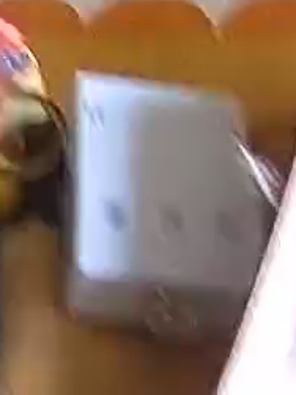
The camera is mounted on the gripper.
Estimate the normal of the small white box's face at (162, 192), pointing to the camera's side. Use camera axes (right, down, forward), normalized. [0.11, -0.74, -0.67]
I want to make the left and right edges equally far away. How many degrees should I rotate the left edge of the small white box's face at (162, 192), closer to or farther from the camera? Turn it 10 degrees farther from the camera
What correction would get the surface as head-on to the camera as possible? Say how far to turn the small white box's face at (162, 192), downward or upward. Turn it 48 degrees down
